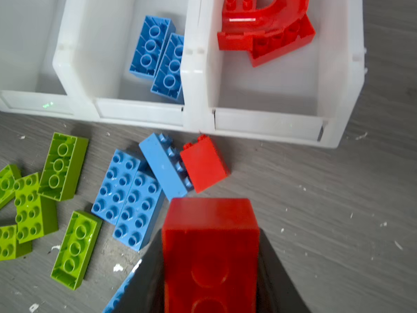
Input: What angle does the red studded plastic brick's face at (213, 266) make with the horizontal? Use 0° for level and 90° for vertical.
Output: 22°.
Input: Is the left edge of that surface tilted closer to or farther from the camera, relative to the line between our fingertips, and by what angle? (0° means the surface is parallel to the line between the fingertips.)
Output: 0°.
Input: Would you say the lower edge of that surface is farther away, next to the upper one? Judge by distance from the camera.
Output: Yep.
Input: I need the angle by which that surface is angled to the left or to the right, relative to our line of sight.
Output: 1° right.
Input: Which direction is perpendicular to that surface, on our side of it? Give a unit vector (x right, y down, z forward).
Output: (0.00, 0.32, -0.95)
